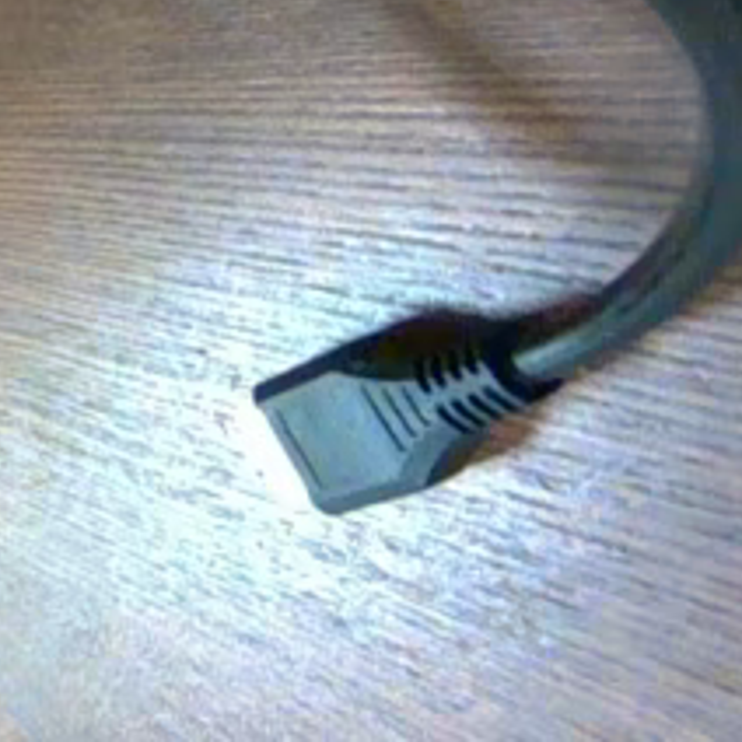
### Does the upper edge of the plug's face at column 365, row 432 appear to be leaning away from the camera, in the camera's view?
no

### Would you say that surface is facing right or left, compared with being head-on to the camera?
left

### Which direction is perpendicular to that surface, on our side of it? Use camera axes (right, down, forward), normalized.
[-0.64, 0.39, -0.67]

